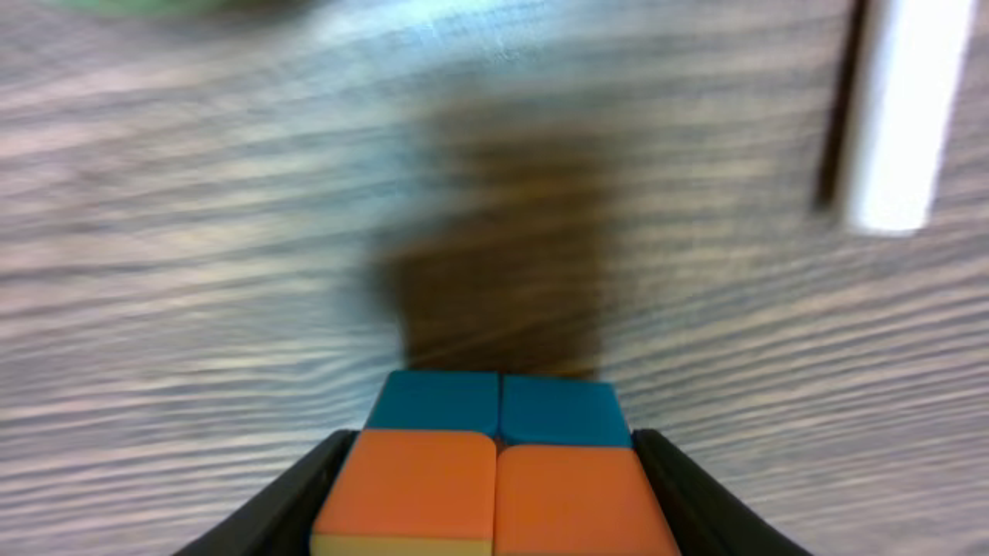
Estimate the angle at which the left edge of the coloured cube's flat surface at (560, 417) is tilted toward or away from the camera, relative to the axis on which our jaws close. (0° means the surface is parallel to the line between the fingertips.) 2 degrees toward the camera.
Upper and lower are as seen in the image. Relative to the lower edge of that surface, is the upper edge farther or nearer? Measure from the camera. Farther.
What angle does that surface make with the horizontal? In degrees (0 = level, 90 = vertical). 90 degrees.
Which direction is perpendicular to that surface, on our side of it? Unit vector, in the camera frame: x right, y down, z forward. (0.04, -0.94, -0.33)
